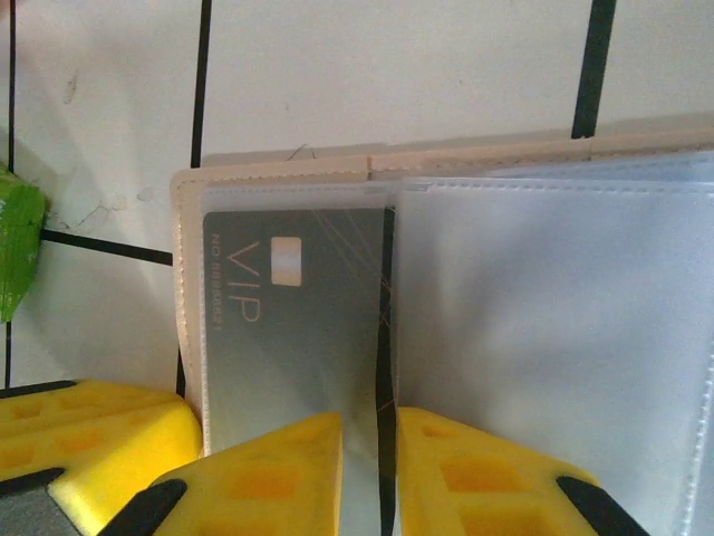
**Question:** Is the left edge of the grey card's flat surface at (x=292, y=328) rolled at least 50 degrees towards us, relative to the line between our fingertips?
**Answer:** Nope.

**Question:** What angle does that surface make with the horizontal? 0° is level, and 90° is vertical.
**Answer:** 1 degree.

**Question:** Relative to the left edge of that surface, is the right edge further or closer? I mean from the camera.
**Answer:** Closer.

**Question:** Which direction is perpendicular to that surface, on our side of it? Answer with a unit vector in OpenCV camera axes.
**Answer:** x=-0.44, y=0.06, z=-0.90

